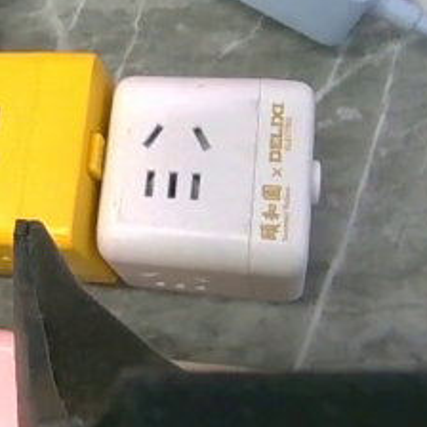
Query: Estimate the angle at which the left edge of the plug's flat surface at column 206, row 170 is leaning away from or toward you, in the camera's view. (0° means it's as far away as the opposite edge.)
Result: toward by 1 degree
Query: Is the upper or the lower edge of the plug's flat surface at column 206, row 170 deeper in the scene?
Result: upper
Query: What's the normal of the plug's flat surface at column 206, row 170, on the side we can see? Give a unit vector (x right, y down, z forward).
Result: (0.03, -0.23, -0.97)
